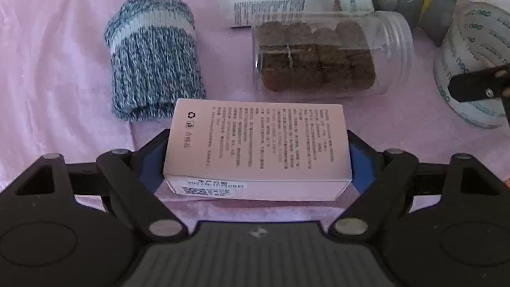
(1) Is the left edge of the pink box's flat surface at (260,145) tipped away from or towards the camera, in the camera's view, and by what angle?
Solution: 2 degrees towards
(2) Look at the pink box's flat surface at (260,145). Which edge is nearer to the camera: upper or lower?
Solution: Lower
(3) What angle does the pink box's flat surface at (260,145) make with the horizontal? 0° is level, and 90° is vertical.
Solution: 1 degree
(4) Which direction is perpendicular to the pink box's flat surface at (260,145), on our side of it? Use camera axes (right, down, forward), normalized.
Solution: (0.01, -0.41, -0.91)
